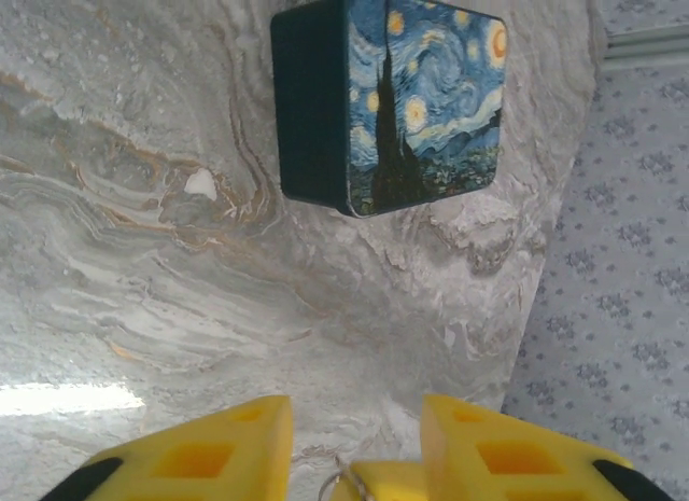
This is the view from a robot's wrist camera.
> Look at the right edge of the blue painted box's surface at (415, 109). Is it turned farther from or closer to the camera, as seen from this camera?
Farther
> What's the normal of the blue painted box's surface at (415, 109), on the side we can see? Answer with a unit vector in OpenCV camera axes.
(0.67, 0.21, -0.71)
